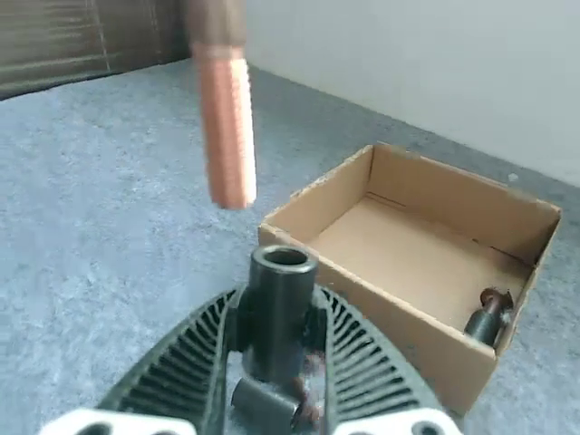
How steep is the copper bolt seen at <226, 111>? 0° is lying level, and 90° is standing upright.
81 degrees.
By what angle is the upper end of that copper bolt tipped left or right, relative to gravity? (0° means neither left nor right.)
0 degrees.
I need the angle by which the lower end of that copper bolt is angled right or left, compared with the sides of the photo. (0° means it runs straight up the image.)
Right by 5 degrees.
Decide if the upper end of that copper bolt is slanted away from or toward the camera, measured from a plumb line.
Away.
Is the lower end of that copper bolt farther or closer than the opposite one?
Farther.
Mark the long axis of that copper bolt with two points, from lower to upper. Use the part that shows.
<234, 208> and <216, 0>
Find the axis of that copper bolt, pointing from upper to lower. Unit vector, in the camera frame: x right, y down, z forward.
x=0.01, y=0.89, z=0.46
